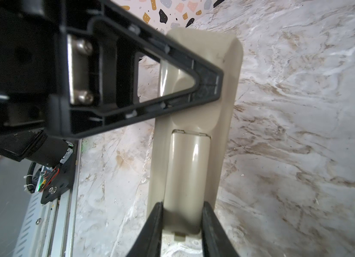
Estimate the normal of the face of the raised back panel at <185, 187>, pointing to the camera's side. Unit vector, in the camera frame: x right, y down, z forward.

[-0.11, -0.01, -0.99]

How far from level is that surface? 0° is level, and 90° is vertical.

40 deg

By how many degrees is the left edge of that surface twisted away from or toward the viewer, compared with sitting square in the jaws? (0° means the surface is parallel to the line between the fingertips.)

5 deg away

